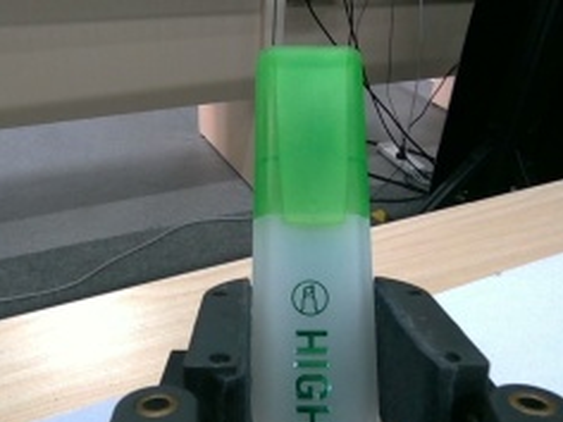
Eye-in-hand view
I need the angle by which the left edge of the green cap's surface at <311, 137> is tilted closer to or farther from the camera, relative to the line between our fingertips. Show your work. Normal (right, down, forward): x=0.01, y=-0.35, z=-0.94
Line between the fingertips: x=1.00, y=0.00, z=0.02
Result: 1° farther
